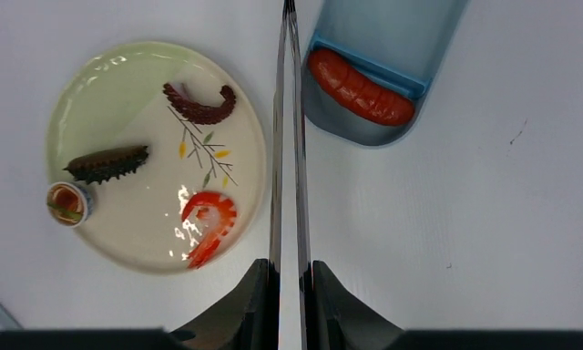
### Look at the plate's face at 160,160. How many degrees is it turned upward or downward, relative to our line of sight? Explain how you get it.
Normal (right, down, forward): x=-0.09, y=0.05, z=-1.00
Result: Downward by 1 deg.

